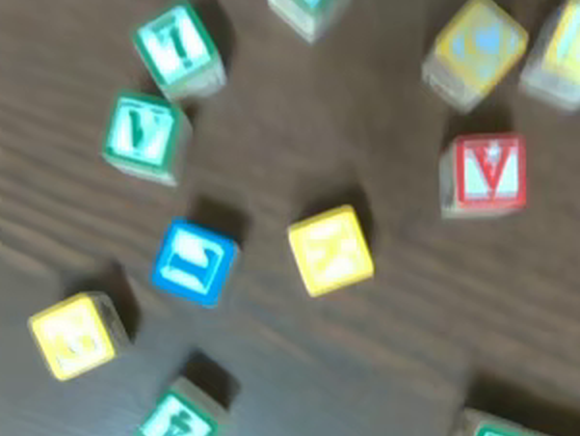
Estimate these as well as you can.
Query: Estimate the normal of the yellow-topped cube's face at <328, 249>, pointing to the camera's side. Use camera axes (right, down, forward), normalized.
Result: (0.00, -0.08, -1.00)
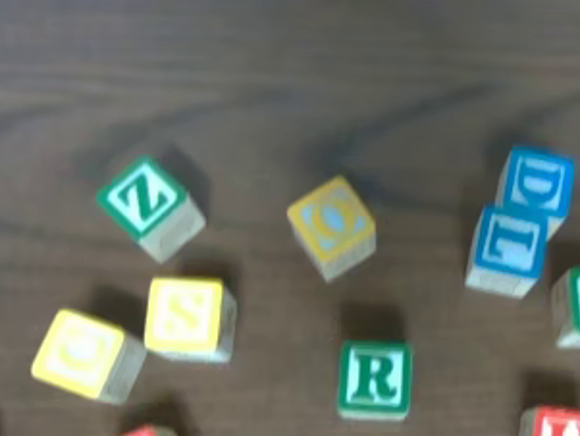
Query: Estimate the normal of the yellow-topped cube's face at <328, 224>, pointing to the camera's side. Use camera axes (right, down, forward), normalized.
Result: (-0.12, -0.31, -0.94)
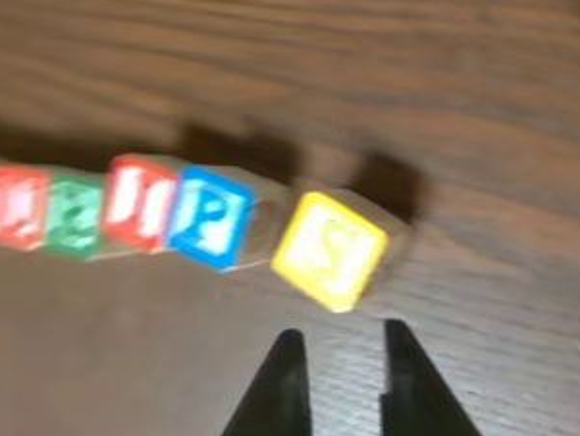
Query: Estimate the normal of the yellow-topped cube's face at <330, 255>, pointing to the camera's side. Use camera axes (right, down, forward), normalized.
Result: (-0.42, 0.04, -0.91)
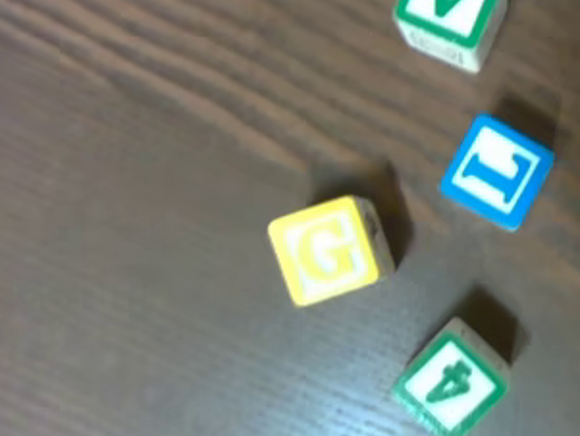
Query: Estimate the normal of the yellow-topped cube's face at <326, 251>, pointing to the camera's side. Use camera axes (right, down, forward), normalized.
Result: (-0.32, -0.02, -0.95)
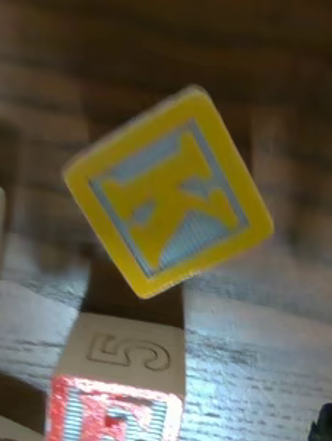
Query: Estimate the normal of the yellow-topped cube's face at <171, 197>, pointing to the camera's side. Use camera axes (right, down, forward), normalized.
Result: (0.00, 0.26, -0.96)
